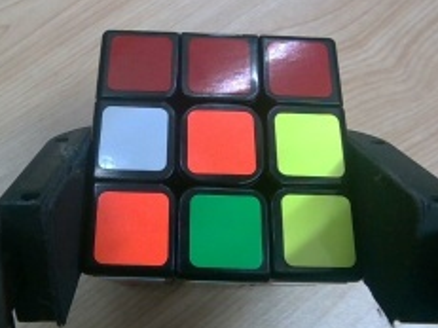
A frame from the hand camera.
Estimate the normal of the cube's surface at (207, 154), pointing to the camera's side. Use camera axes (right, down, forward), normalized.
[0.11, -0.29, -0.95]
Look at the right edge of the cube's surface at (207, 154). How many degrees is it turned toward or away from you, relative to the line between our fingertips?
1 deg away.
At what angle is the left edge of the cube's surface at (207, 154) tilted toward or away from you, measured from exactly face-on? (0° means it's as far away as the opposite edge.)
5 deg toward.
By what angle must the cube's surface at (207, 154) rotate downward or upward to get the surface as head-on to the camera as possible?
Turn it 18 deg down.
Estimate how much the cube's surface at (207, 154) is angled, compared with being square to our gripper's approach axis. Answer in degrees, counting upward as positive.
37
